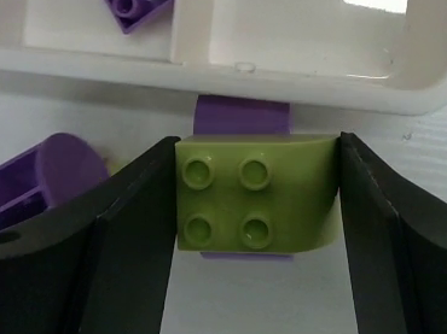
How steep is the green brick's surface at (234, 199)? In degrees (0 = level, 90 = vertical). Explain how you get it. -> Normal (right, down, forward): [-0.13, 0.17, -0.98]
Up: [-0.25, 0.16, -0.95]
Result: 7 deg
